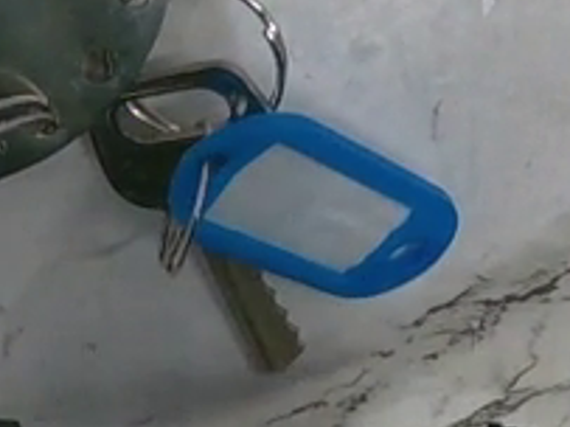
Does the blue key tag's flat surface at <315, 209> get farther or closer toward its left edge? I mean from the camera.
Closer.
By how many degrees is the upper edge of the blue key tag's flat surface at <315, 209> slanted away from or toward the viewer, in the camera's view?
Toward by 26°.
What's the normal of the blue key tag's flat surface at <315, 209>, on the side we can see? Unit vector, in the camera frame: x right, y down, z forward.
(0.25, 0.42, -0.87)
